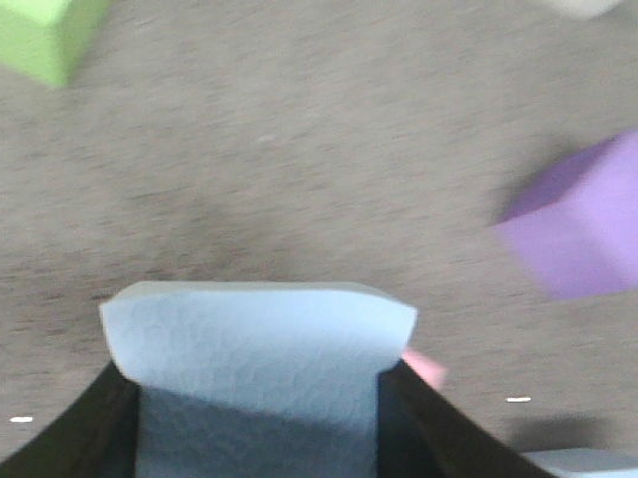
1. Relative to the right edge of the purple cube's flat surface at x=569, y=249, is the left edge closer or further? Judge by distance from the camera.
further
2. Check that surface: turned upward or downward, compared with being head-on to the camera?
down
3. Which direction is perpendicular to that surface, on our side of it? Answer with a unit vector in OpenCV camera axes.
x=-0.70, y=0.61, z=-0.38
